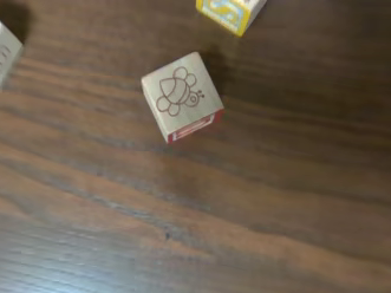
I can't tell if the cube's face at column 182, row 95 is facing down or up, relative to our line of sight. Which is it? Up.
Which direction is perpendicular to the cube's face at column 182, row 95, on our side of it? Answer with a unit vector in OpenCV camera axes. [0.04, -0.16, -0.99]
